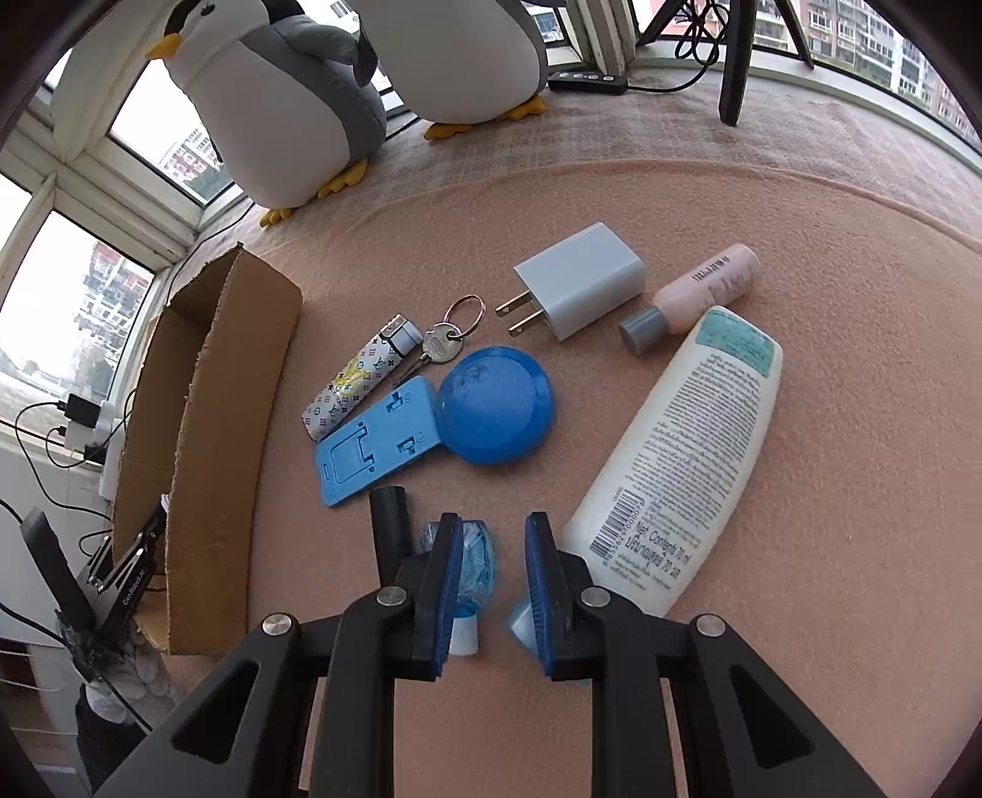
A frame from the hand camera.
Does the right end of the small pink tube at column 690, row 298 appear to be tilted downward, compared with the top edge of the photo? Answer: Nope
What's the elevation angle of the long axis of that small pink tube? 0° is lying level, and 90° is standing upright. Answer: 3°
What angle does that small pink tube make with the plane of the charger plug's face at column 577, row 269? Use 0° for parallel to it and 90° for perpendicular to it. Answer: 4°
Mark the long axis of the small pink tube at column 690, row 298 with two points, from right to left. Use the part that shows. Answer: column 755, row 254 and column 624, row 343
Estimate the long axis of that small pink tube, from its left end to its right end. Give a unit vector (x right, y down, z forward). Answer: (0.81, -0.56, -0.18)
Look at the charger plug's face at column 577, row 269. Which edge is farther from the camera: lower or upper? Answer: The upper edge
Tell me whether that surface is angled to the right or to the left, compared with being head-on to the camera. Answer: To the left
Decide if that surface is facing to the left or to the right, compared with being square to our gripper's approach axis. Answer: To the left
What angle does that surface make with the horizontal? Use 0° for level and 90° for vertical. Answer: 2°
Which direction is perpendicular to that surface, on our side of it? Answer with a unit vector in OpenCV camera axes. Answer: (-0.33, -0.32, -0.89)
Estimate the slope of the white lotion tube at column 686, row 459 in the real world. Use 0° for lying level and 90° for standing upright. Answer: 1°
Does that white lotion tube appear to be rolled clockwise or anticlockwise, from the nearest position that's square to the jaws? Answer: Clockwise
